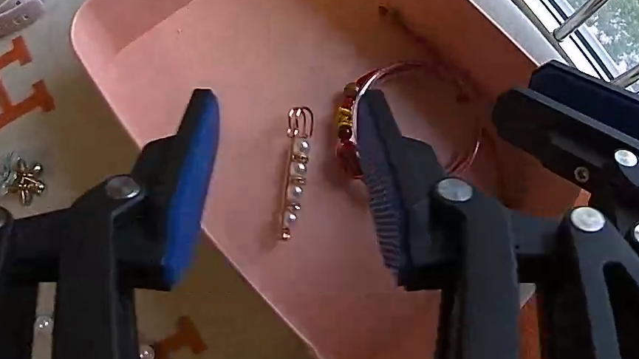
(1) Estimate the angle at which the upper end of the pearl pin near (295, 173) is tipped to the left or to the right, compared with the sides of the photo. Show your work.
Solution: Ends: upper (304, 106); lower (286, 240)
Result: 8 degrees right.
